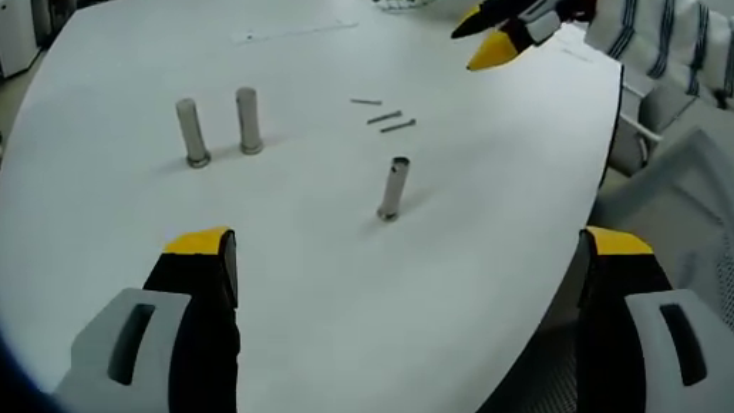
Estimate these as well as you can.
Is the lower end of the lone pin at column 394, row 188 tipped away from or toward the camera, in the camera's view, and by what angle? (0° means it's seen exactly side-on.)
Away from the camera by 47°
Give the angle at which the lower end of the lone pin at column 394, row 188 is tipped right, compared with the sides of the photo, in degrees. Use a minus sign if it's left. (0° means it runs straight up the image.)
-15
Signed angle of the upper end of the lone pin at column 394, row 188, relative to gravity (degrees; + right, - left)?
-1
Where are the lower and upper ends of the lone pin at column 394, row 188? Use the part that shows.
column 385, row 220 and column 402, row 156
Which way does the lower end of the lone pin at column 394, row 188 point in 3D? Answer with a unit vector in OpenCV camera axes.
x=-0.12, y=0.63, z=0.77
